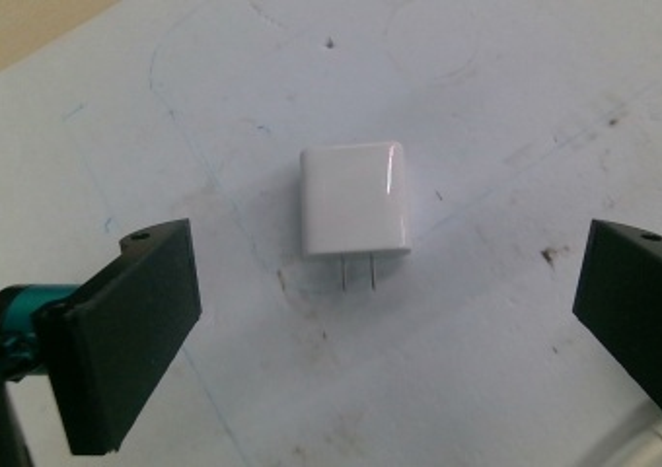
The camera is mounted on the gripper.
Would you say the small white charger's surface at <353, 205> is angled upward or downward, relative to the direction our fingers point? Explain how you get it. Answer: Normal (right, down, forward): x=-0.10, y=-0.21, z=-0.97
Fingers: x=0.04, y=-0.30, z=0.95
Result: up
